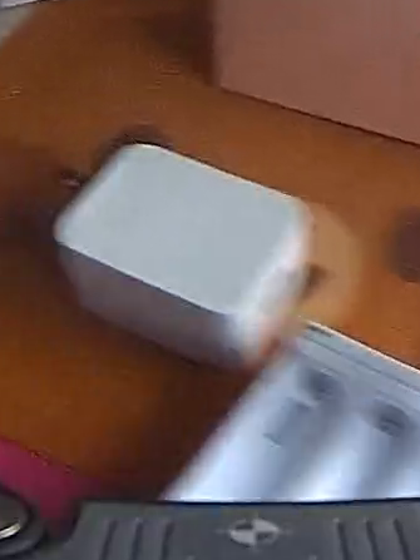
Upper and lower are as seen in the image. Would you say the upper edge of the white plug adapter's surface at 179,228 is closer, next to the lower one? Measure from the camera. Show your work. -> Normal (right, down, forward): (-0.03, -0.59, -0.81)
Result: No.
